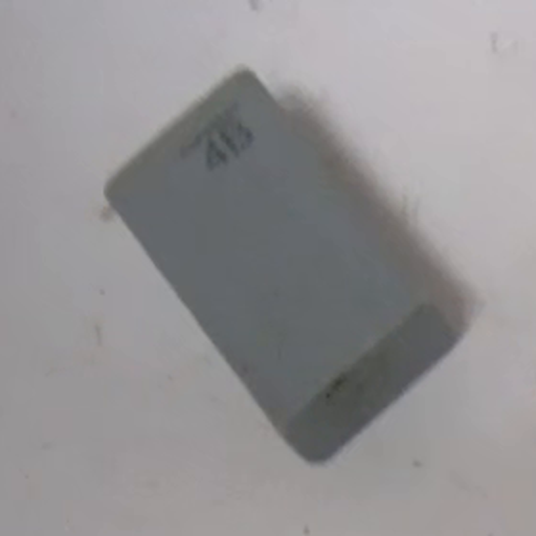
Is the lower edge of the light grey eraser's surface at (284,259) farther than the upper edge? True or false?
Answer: False
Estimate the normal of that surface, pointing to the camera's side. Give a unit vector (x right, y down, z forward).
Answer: [-0.48, -0.53, -0.70]
